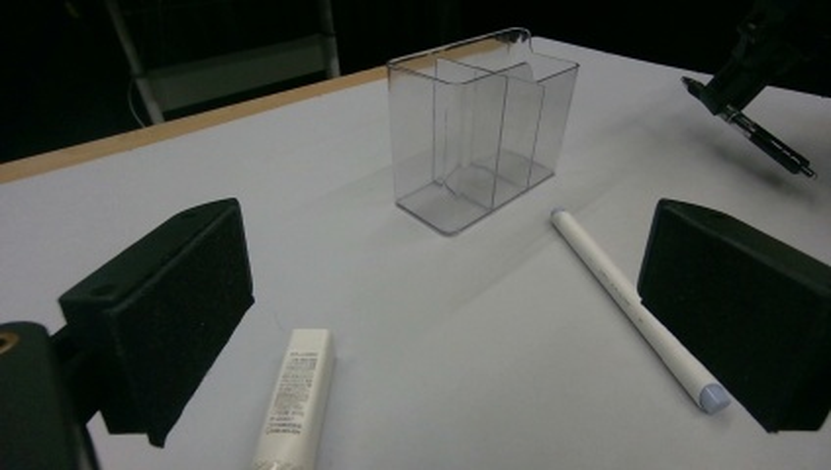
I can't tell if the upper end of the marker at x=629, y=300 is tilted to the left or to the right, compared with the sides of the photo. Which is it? Left.
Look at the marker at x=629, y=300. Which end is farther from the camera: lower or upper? Upper.
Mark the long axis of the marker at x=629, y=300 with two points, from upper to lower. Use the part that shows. x=555, y=210 and x=719, y=410
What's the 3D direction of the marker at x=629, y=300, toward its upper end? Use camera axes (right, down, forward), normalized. (-0.21, -0.61, 0.77)
